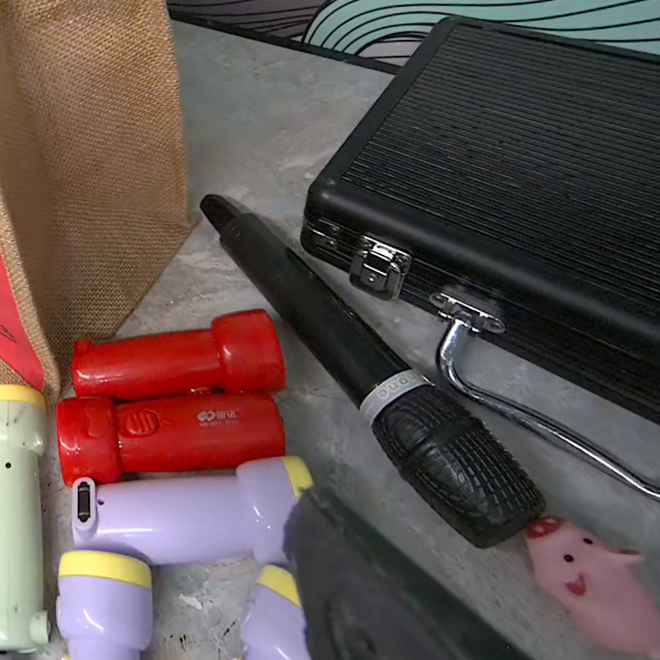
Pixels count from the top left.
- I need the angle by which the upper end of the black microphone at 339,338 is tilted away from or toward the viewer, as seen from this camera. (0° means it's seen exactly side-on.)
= Away from the viewer by 26 degrees
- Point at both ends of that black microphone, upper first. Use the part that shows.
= 207,194 and 518,534
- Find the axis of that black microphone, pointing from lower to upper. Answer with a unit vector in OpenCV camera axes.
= [-0.59, -0.69, 0.43]
